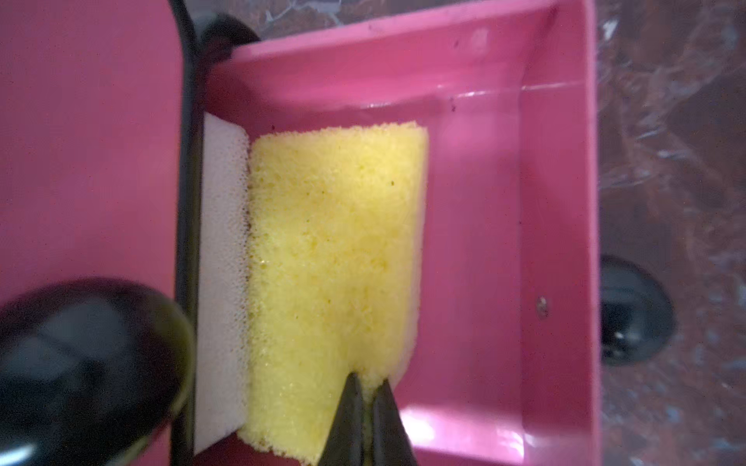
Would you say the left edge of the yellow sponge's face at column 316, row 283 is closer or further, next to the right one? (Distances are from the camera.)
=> Further.
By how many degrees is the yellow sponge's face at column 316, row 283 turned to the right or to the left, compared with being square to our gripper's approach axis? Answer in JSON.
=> {"direction": "left", "degrees": 9}
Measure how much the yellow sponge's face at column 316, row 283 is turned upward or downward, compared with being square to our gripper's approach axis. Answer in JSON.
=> {"direction": "up", "degrees": 30}
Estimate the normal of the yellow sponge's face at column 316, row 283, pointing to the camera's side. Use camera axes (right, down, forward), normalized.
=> (-0.10, -0.07, -0.99)
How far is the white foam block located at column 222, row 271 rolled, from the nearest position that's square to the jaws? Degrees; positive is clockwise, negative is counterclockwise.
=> 0
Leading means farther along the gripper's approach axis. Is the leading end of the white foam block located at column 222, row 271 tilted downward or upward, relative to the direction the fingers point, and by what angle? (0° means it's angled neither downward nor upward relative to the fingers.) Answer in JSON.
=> {"direction": "up", "degrees": 62}
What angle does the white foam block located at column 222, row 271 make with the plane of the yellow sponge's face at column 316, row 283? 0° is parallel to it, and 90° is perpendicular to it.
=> 2°.
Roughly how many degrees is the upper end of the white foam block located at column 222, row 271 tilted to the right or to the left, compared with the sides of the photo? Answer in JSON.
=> {"direction": "right", "degrees": 1}
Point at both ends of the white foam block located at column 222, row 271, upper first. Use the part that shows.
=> column 226, row 117 and column 218, row 446
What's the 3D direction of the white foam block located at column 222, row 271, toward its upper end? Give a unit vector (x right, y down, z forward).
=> (0.01, -1.00, 0.03)
